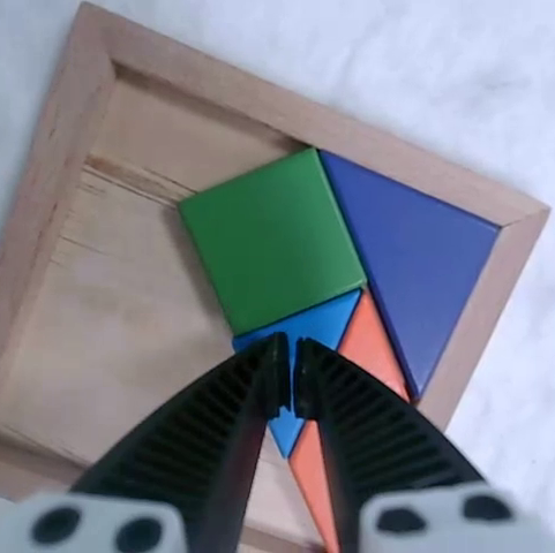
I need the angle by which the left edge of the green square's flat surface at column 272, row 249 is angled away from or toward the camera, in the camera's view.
away by 4 deg
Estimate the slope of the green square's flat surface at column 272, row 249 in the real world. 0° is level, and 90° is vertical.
2 deg
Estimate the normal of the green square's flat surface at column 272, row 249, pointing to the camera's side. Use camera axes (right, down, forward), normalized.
[-0.06, 0.12, -0.99]
